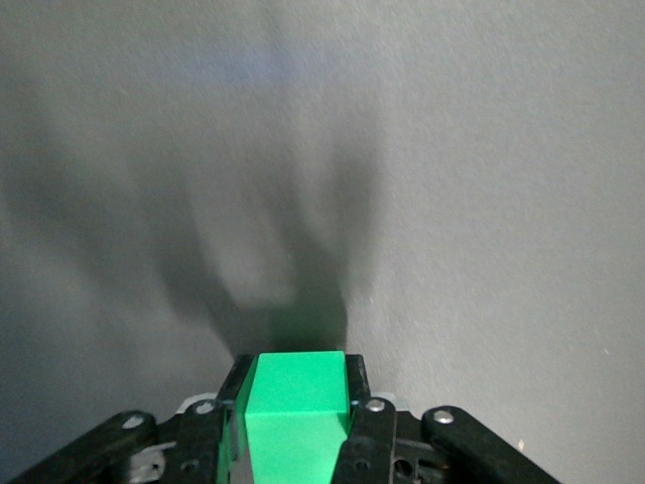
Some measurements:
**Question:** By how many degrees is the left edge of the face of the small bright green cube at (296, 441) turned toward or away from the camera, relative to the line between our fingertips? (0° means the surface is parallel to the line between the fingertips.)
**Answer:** 0°

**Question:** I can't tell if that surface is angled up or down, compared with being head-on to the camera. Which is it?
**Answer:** down

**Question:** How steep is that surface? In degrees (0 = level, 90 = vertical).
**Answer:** 3°

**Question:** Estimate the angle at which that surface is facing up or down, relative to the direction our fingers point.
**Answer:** down by 13°

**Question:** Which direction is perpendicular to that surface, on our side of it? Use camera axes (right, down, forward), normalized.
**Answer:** [0.00, 0.29, -0.96]

